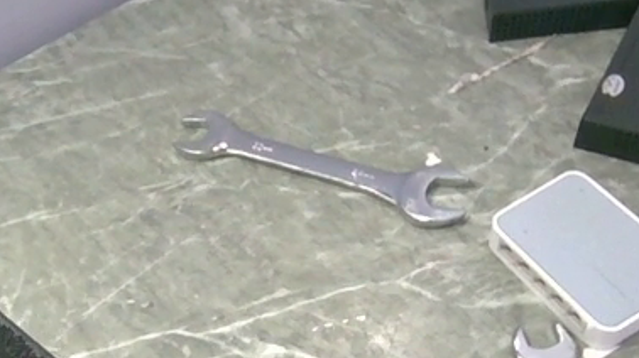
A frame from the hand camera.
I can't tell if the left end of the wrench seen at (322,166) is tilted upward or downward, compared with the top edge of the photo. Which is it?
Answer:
Up.
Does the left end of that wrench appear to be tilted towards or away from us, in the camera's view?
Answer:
Away.
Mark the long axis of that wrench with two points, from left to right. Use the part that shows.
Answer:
(179,125) and (468,208)
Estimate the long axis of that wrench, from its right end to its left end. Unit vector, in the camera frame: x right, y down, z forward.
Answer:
[-0.89, -0.27, 0.37]
